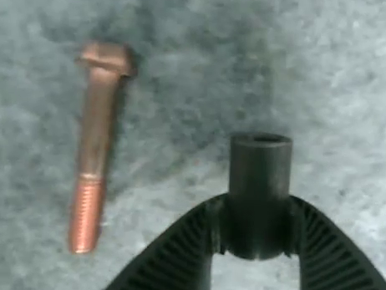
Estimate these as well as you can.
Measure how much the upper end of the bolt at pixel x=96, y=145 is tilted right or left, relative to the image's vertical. Right by 8 degrees
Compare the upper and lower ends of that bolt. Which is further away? Lower
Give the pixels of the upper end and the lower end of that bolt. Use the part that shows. x=110, y=42 and x=80, y=253
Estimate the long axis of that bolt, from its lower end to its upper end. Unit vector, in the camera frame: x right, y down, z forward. x=0.15, y=-0.98, z=-0.14
